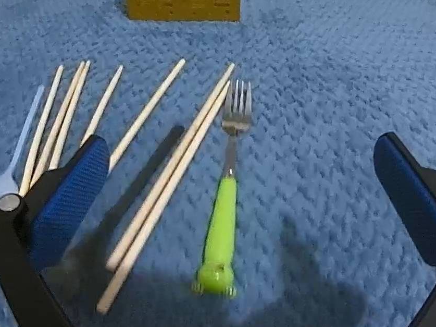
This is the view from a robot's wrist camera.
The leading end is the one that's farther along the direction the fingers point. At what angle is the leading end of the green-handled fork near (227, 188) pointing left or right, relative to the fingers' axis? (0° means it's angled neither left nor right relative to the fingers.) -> 4° right.
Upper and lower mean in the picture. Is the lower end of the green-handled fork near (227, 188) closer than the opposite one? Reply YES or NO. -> YES
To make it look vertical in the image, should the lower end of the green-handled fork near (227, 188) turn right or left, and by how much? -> Turn it 7° right.
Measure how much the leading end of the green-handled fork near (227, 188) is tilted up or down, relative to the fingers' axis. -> 10° up.
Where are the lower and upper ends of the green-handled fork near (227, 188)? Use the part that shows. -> (214, 294) and (240, 80)
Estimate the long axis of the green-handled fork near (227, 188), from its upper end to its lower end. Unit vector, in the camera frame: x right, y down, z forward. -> [-0.12, 0.72, -0.68]
